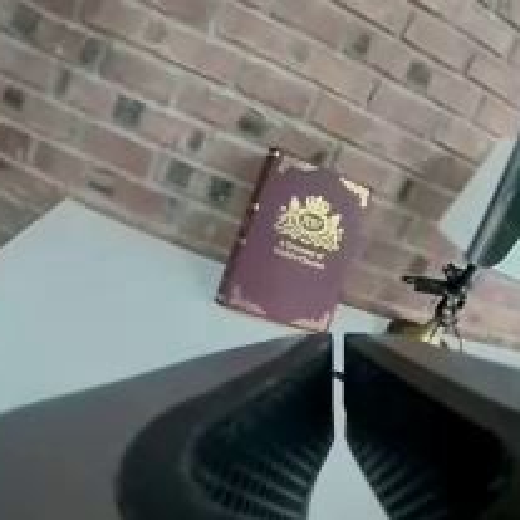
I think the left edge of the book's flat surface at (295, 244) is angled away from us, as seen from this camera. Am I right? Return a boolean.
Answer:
False
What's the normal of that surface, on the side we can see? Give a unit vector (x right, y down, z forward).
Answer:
(0.20, 0.13, -0.97)
